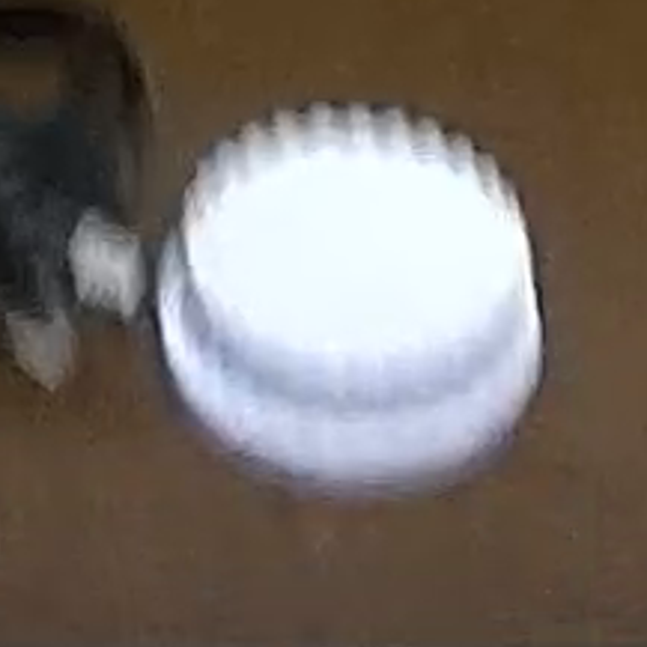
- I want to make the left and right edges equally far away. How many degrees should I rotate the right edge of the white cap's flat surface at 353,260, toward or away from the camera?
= Turn it 5 degrees toward the camera
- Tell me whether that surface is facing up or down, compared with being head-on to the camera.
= Up
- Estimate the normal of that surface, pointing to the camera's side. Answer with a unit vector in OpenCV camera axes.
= [0.06, -0.62, -0.78]
